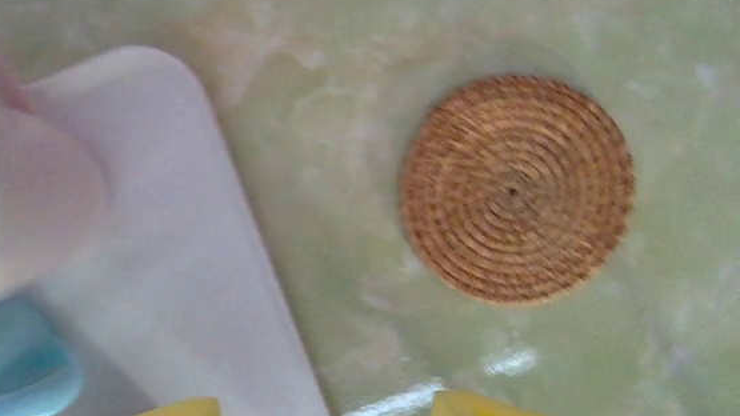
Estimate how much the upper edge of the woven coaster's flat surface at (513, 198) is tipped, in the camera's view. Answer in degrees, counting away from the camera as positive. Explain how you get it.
Normal (right, down, forward): x=0.02, y=0.07, z=-1.00
Result: -3
